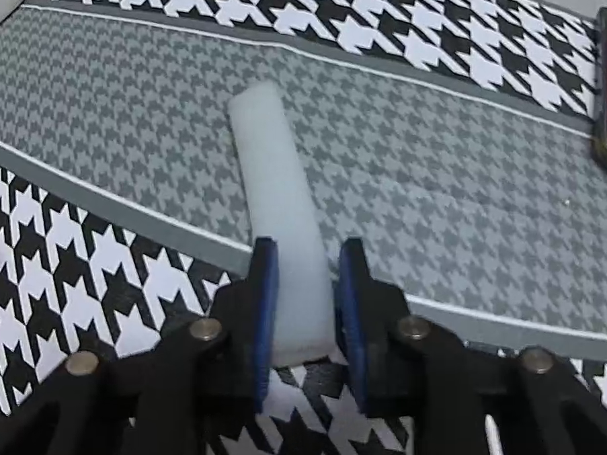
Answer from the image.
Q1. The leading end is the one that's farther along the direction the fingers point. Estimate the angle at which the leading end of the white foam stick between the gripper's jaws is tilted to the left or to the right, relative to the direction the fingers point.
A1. 17 deg left

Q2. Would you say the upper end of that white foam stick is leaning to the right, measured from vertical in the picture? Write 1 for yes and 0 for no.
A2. 0

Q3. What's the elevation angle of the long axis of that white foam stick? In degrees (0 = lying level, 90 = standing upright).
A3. 2 deg

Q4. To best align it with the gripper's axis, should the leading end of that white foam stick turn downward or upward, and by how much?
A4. turn it 36 deg down

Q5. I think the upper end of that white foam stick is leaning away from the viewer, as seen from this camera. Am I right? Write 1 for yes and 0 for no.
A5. 1

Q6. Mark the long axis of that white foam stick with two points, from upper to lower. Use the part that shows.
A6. <252, 84> and <321, 359>

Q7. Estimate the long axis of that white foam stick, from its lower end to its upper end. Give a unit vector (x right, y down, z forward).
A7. x=-0.24, y=-0.86, z=0.45

